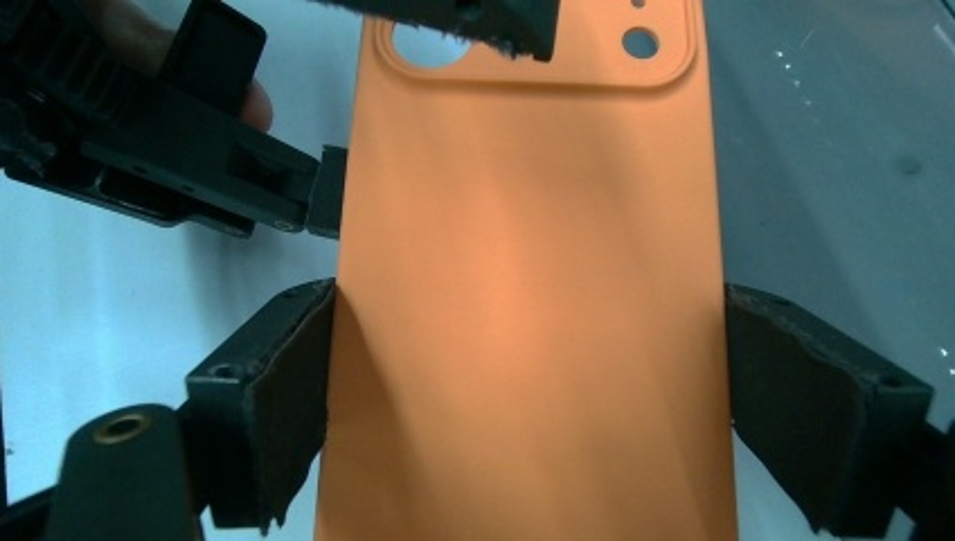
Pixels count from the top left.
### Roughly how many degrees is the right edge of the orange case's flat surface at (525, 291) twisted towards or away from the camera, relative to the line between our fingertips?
1 degree towards

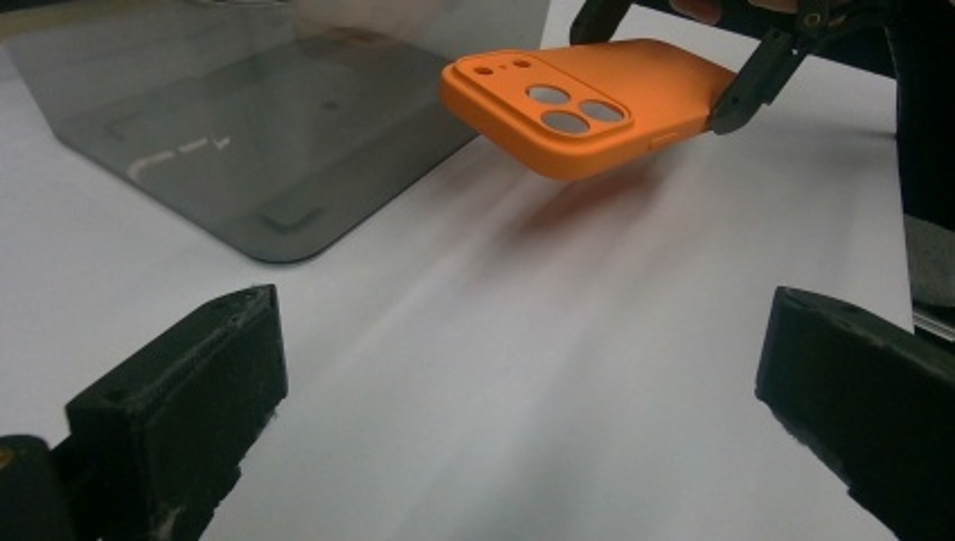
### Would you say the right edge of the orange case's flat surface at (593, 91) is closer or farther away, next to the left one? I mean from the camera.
Farther away

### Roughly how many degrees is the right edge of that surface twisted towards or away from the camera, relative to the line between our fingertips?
10 degrees away

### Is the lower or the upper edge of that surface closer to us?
Lower

